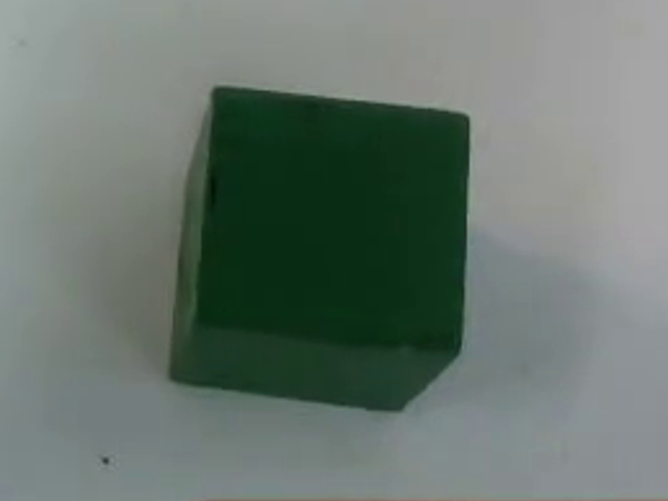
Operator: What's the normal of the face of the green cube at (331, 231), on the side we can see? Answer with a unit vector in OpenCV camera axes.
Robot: [0.20, -0.31, -0.93]
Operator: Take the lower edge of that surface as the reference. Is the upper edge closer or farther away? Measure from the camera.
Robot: Farther away.
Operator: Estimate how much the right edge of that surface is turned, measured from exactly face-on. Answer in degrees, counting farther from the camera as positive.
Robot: 12
